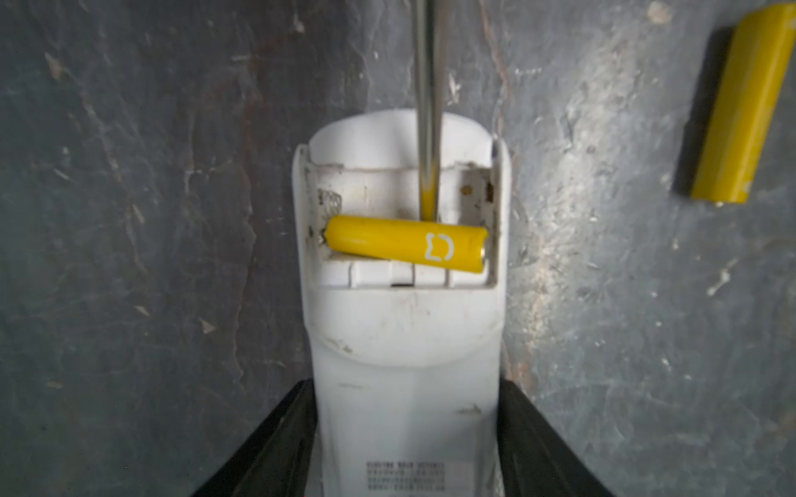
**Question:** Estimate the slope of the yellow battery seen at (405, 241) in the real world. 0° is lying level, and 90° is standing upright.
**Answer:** 12°.

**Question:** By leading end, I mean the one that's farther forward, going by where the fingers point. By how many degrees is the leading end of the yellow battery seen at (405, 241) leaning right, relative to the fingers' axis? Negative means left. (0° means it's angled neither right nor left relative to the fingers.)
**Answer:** -73

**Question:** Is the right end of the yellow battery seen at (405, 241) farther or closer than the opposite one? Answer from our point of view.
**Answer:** Closer.

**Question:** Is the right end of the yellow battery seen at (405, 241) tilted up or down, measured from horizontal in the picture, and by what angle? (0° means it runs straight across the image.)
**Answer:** Down by 7°.

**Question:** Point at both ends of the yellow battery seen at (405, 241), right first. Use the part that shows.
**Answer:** (485, 252) and (325, 231)

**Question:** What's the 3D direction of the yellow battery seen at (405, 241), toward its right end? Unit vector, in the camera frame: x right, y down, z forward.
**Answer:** [0.95, 0.12, -0.28]

